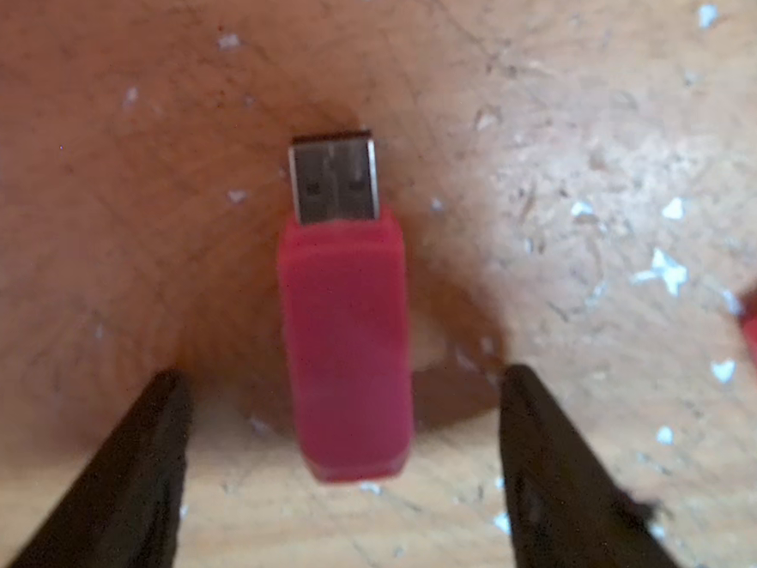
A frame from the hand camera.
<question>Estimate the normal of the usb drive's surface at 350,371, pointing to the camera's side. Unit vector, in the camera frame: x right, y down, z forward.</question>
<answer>[0.10, 0.53, -0.84]</answer>
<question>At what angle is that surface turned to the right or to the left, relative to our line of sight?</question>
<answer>Right by 5 deg.</answer>
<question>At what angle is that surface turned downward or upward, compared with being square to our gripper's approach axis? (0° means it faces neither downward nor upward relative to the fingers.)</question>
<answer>Up by 14 deg.</answer>
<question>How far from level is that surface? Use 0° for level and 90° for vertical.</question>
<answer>2 deg.</answer>
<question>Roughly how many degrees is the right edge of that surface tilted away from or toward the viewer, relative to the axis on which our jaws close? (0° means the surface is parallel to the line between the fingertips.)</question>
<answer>Away by 3 deg.</answer>
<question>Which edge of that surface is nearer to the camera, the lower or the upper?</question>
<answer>Upper.</answer>
